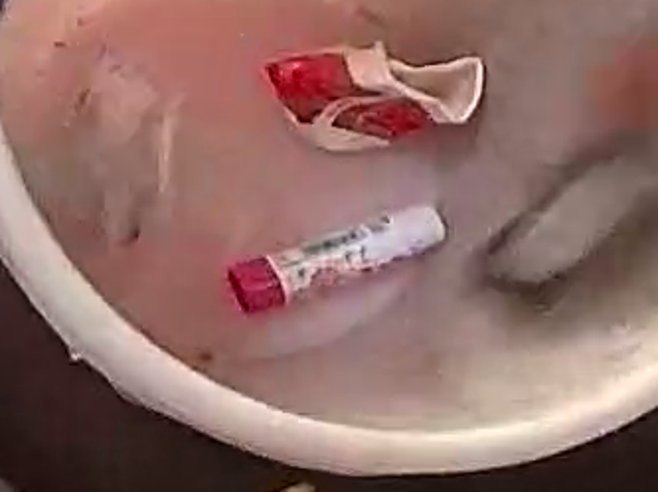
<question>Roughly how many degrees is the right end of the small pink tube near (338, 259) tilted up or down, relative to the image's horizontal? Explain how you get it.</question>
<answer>Ends: right (442, 218); left (233, 295)
Result: 20° up</answer>
